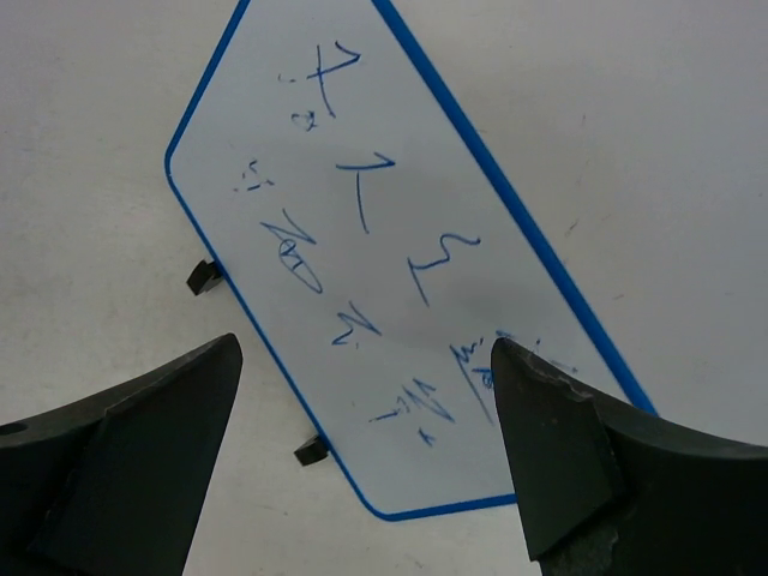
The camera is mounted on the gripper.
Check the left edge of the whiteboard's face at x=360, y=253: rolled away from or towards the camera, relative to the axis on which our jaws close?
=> away
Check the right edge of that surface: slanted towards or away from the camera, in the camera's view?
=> towards
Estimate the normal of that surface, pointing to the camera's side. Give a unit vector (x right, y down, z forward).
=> (-0.59, 0.32, -0.74)
